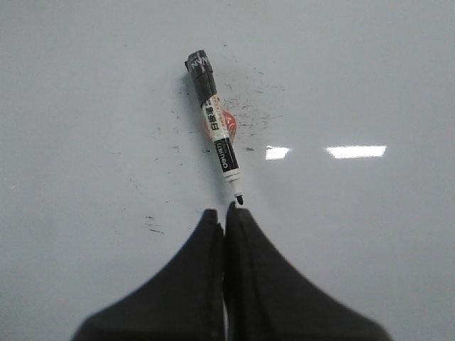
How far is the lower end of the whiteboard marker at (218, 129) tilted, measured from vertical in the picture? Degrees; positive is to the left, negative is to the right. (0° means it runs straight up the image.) -17
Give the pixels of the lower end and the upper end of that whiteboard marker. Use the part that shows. (241, 204) and (195, 51)
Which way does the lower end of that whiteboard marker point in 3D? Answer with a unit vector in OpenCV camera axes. x=0.29, y=0.96, z=0.00
